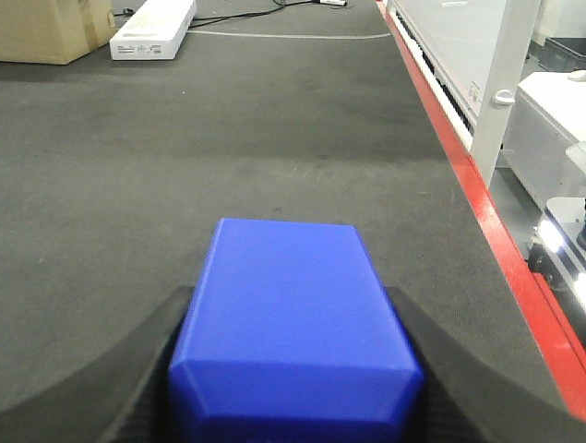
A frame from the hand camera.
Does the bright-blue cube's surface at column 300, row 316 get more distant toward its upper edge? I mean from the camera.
yes
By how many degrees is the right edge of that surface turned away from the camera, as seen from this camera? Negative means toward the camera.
9
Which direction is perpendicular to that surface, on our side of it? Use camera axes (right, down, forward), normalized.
[0.08, -0.90, -0.44]
